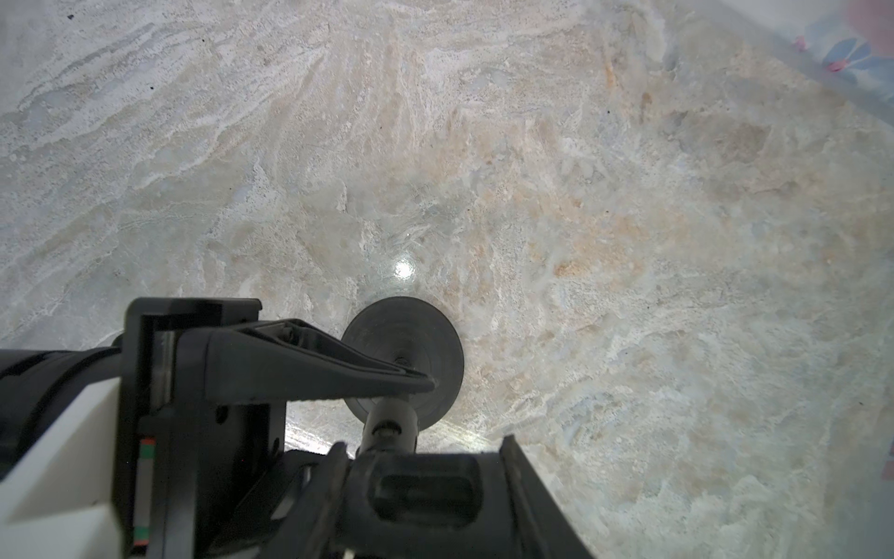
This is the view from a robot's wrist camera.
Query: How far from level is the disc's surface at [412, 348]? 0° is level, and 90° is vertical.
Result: 2°
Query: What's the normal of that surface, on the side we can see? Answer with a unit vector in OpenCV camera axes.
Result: (0.16, -0.06, -0.98)
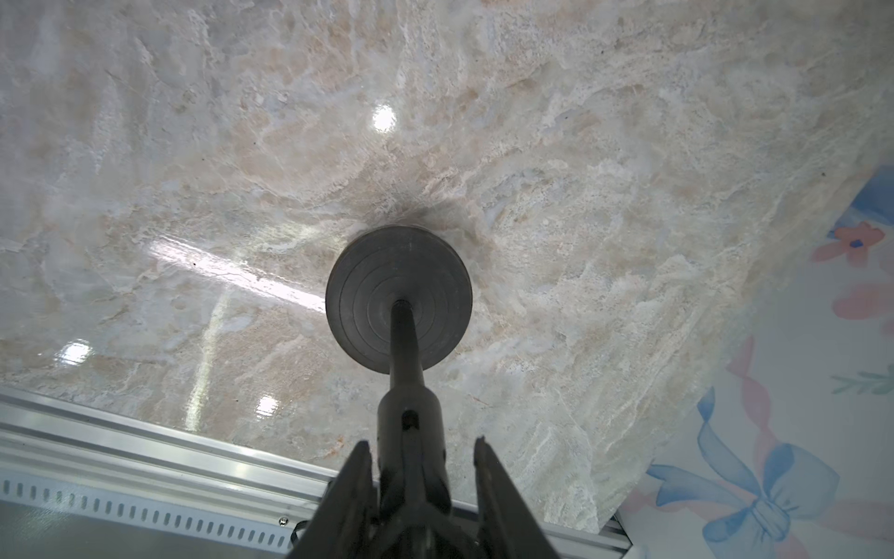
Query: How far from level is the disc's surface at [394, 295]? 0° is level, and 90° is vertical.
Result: 9°
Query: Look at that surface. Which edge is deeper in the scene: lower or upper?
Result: the lower edge
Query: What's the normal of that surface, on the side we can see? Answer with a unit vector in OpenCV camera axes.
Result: (0.22, 0.17, -0.96)
